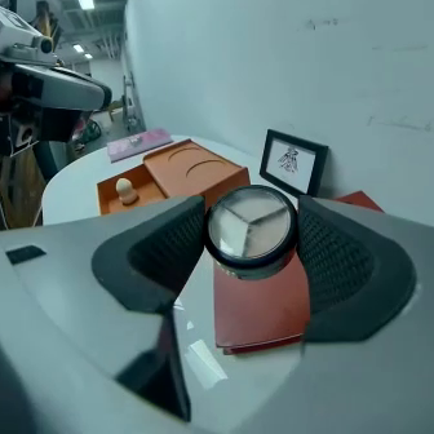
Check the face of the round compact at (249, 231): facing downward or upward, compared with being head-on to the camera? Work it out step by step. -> Normal (right, down, forward): [-0.17, -0.35, -0.92]
Result: Up
